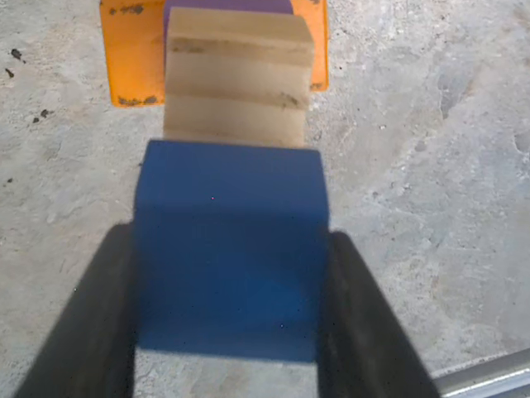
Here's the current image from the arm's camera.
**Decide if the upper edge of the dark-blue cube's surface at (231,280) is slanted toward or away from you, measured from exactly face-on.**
toward

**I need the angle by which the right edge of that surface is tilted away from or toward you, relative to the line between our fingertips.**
toward by 2 degrees

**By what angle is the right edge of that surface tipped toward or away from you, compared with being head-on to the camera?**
0 degrees

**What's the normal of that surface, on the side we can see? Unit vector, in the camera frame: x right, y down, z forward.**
[0.06, 0.54, -0.84]

